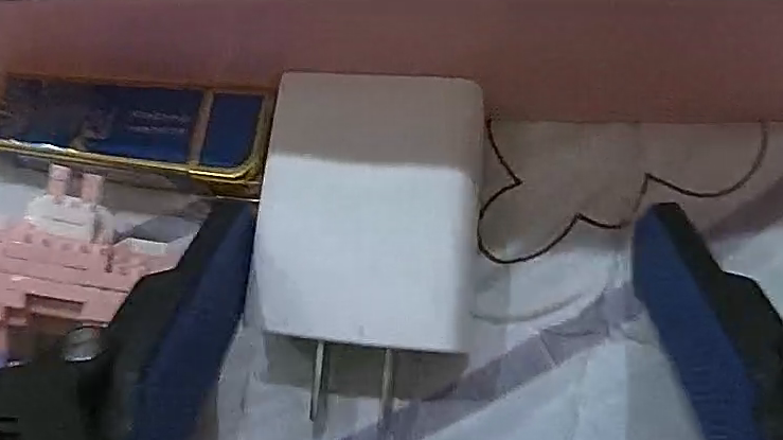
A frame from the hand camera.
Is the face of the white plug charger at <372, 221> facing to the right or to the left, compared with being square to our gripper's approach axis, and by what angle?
8° to the left.
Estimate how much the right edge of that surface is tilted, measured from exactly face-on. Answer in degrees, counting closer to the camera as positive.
11
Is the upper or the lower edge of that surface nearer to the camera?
The lower edge.
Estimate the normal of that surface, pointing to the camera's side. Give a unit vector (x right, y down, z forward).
x=-0.17, y=-0.23, z=-0.96
